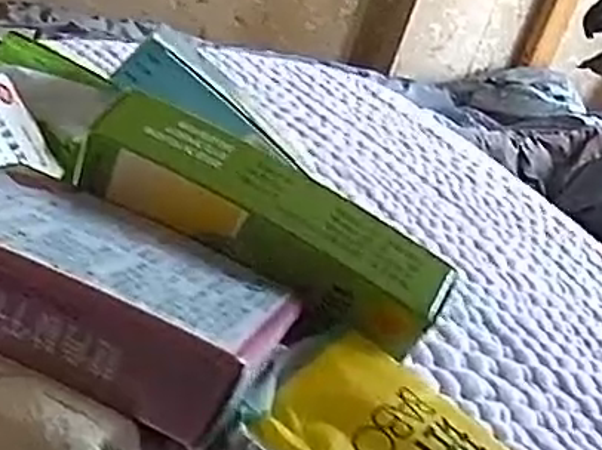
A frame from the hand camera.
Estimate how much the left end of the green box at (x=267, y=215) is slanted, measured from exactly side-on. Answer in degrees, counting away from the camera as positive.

4

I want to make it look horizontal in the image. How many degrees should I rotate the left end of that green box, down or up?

Turn it down by 29°

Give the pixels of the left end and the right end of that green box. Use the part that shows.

(x=91, y=129) and (x=435, y=317)

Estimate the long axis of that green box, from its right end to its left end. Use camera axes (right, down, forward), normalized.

x=-0.86, y=-0.51, z=0.03

